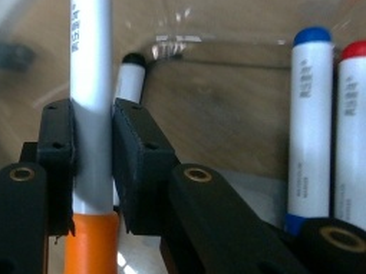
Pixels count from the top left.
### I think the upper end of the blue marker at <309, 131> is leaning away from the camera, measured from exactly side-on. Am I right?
Yes

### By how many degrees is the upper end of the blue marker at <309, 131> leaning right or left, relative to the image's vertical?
2 deg right

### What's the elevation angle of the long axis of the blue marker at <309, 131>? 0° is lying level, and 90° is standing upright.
1 deg

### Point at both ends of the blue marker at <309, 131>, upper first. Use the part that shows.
<313, 27> and <306, 237>

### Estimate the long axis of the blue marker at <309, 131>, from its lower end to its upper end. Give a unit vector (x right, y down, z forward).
x=0.09, y=-0.99, z=0.10

